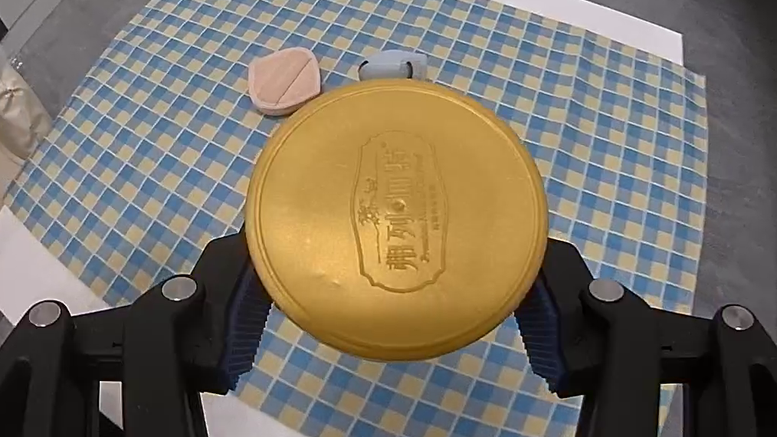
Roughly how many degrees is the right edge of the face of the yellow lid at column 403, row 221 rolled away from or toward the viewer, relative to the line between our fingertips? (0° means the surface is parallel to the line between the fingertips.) toward the viewer by 1 degree
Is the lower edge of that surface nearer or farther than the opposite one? nearer
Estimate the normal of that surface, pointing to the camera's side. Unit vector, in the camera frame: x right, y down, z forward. (-0.02, -0.21, -0.98)
